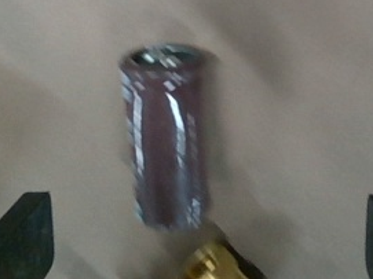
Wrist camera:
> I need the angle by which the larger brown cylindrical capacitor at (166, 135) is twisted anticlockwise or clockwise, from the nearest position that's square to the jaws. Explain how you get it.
Ends: lower (175, 231); upper (158, 45)
Axis, upper to lower (right, down, forward): x=0.08, y=0.91, z=0.42
Fingers: x=0.10, y=-0.30, z=0.95
Result: 2 deg anticlockwise.
